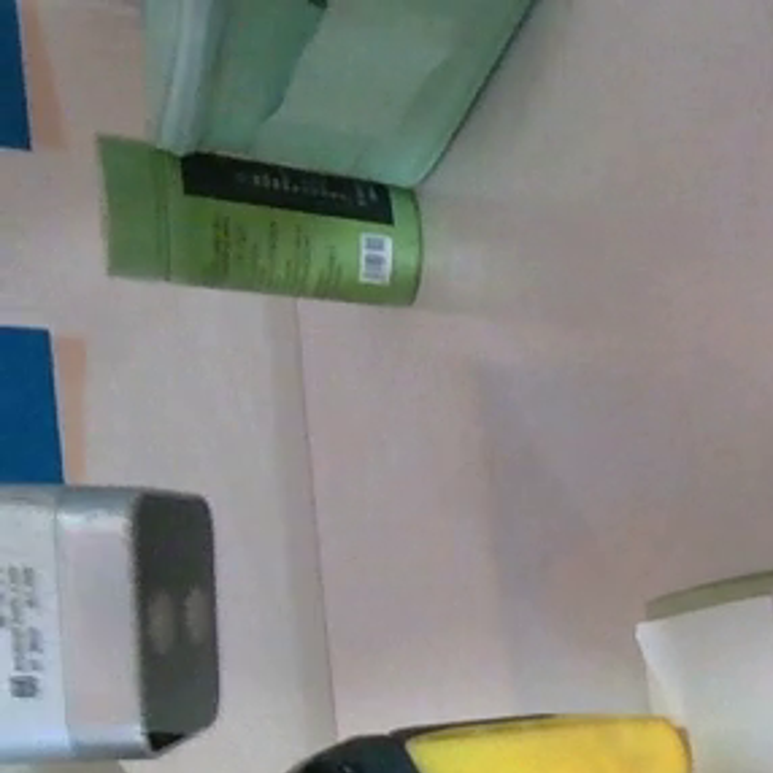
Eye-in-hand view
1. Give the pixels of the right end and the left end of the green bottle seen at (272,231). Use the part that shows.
(420,247) and (103,212)
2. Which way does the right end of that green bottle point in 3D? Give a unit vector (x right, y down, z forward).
(0.98, -0.01, 0.21)
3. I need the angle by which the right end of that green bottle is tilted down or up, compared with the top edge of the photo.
6° down
